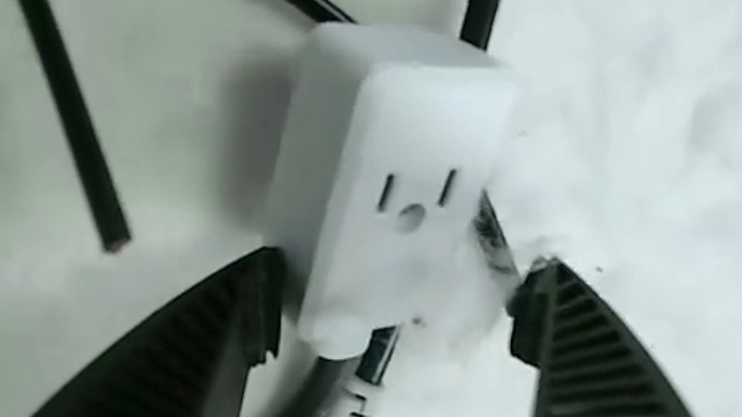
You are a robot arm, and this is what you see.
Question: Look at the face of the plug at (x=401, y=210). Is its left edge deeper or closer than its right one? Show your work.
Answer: Normal (right, down, forward): [0.43, 0.53, -0.73]
Result: closer

